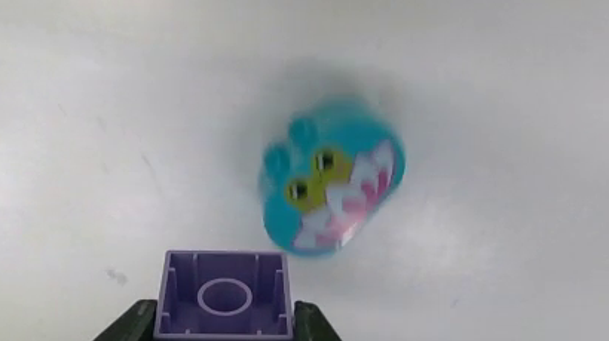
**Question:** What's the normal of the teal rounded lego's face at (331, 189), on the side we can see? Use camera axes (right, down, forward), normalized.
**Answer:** [0.16, 0.33, -0.93]

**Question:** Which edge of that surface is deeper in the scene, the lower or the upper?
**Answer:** Lower.

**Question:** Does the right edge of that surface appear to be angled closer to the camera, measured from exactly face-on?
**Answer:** No.

